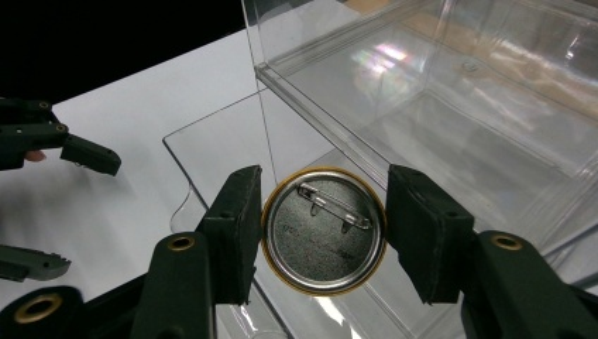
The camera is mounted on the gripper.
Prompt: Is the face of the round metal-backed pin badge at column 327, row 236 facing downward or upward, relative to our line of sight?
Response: Upward

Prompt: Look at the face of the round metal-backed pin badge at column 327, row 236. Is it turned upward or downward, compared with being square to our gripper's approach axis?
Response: Upward

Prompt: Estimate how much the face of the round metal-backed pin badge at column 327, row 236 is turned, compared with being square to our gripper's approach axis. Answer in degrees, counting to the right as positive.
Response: -4

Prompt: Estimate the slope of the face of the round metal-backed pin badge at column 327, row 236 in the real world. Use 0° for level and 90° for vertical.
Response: 16°

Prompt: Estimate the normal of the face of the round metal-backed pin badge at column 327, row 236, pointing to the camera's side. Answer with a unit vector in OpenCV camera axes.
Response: (-0.04, -0.37, -0.93)

